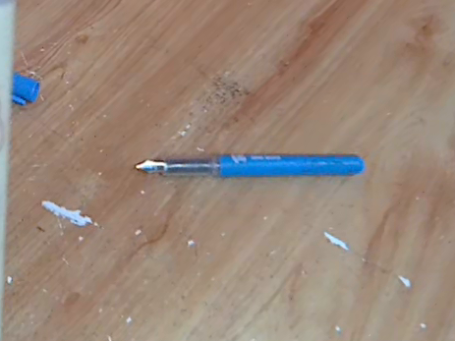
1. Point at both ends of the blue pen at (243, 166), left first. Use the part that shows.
(137, 167) and (364, 164)
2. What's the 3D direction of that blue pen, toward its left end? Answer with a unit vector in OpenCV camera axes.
x=-0.96, y=0.03, z=-0.26
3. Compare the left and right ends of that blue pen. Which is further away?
right
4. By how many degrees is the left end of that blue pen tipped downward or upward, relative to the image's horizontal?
down by 1°
